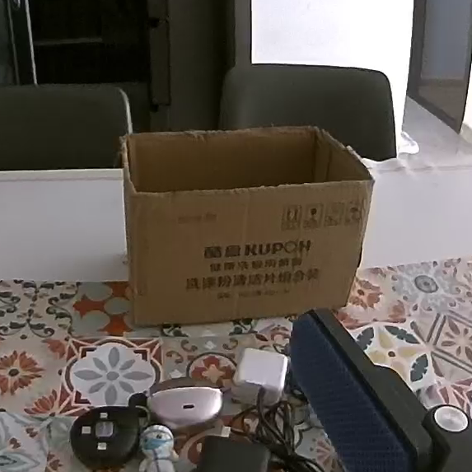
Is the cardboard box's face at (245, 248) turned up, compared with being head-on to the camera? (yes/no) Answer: No.
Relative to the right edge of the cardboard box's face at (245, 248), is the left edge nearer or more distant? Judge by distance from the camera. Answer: Nearer.
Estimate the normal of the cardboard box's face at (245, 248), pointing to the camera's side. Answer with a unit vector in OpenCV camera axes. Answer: [0.21, 0.55, -0.81]
